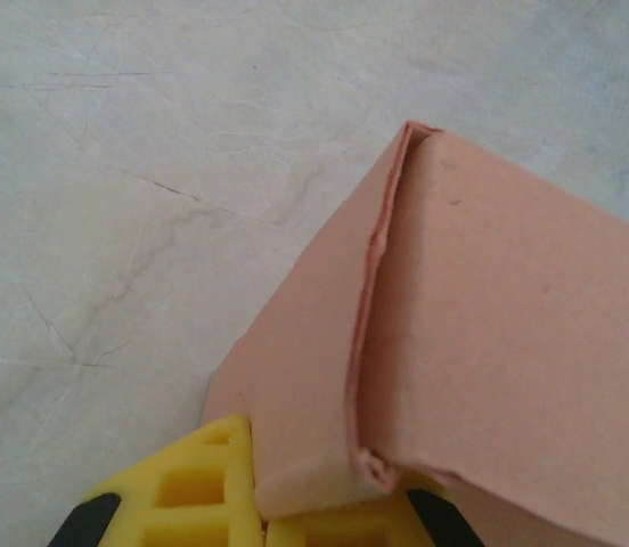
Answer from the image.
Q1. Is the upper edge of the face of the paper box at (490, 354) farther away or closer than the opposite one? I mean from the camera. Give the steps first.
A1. Normal (right, down, forward): (0.46, -0.32, -0.83)
Result: Farther away

